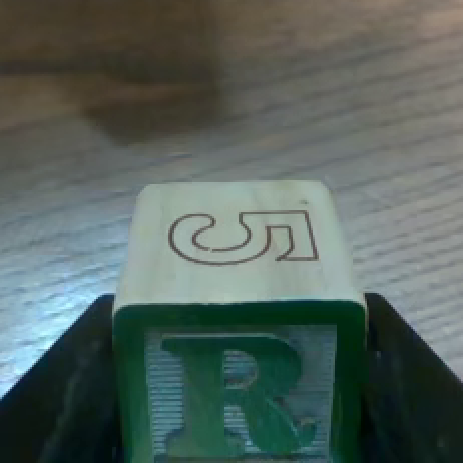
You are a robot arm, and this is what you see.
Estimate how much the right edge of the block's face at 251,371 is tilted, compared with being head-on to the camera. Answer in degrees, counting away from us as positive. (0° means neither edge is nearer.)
2
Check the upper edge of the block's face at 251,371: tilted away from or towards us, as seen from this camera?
towards us
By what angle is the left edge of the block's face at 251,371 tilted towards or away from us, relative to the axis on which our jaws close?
0°
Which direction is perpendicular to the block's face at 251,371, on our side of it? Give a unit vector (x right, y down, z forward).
[0.01, 0.36, -0.93]
